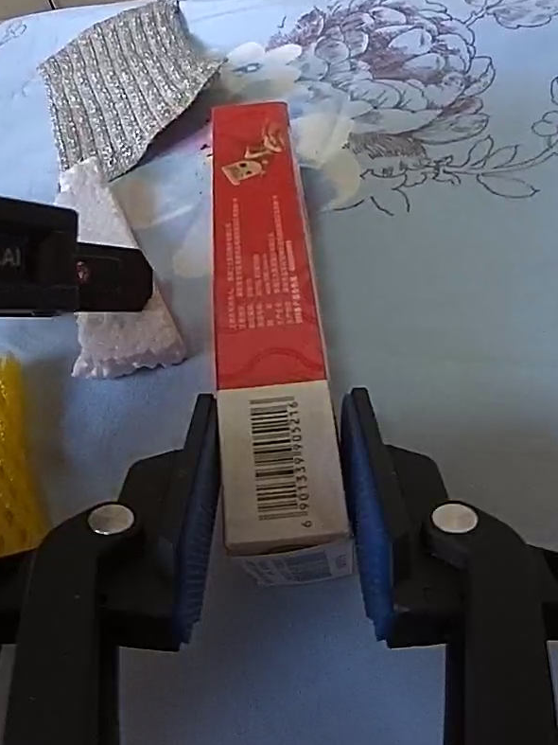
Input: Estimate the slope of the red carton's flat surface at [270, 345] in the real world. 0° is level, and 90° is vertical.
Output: 5 degrees.
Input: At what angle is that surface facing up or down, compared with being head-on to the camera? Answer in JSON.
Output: {"direction": "up", "degrees": 30}
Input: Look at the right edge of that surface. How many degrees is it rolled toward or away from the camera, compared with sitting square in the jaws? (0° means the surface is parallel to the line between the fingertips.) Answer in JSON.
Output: {"direction": "toward", "degrees": 6}
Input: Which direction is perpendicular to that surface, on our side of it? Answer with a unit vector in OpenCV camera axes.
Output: x=-0.10, y=-0.45, z=-0.89
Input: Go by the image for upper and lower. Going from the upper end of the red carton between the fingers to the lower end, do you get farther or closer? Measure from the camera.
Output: Closer.
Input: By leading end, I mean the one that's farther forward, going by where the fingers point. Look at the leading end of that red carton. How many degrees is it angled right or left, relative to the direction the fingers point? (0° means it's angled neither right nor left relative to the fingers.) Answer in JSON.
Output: {"direction": "left", "degrees": 5}
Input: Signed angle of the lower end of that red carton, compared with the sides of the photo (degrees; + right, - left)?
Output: 4
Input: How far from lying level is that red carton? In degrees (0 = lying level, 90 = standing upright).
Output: 2 degrees.
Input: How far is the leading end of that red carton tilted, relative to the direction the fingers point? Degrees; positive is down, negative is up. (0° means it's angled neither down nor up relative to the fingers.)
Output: -37
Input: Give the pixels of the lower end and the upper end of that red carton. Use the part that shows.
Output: [285, 583] and [252, 103]
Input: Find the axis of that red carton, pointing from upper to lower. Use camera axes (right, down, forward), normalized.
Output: x=0.07, y=0.88, z=-0.46
